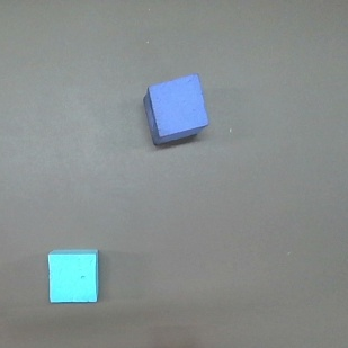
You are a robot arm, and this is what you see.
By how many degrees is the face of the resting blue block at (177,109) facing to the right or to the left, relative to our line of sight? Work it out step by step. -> Normal (right, down, forward): x=0.12, y=-0.04, z=-0.99
Result: 7° to the right.
